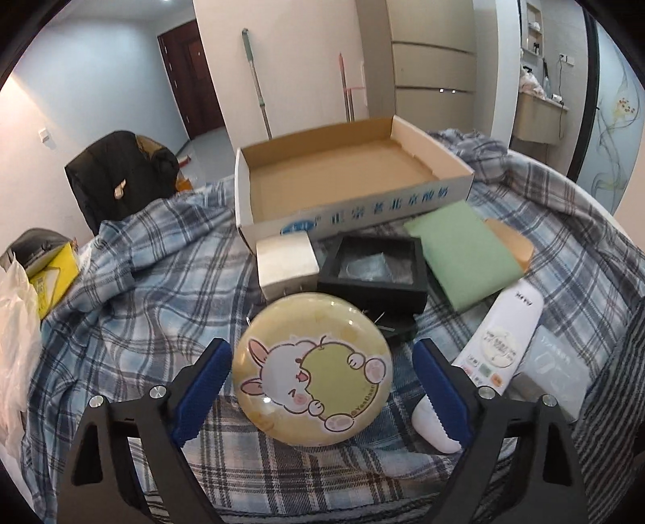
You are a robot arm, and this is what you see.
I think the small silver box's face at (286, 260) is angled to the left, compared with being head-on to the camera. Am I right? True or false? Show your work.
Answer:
Normal (right, down, forward): (-0.07, -0.66, -0.75)
Result: true
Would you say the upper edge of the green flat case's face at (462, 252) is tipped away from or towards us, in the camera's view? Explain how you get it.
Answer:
Normal (right, down, forward): (-0.34, -0.59, -0.73)
Result: away from us
